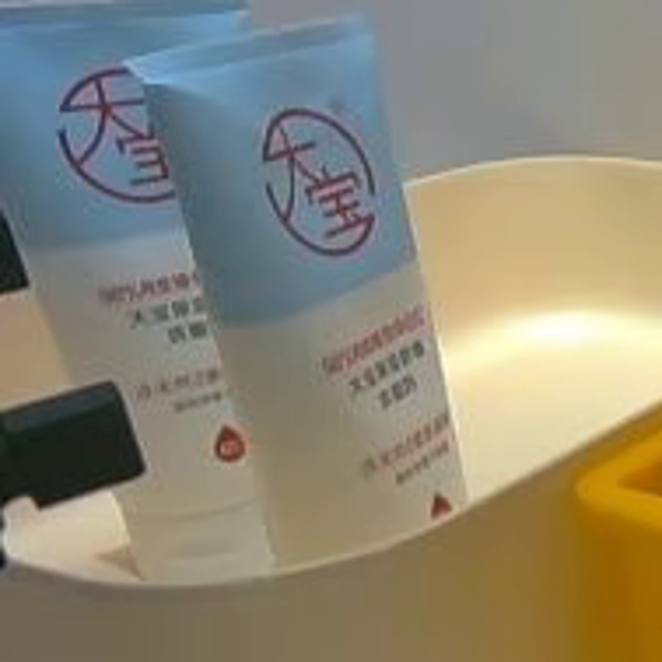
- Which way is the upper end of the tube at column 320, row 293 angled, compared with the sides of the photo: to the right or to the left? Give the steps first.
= Ends: upper column 254, row 30; lower column 384, row 542
Result: To the left
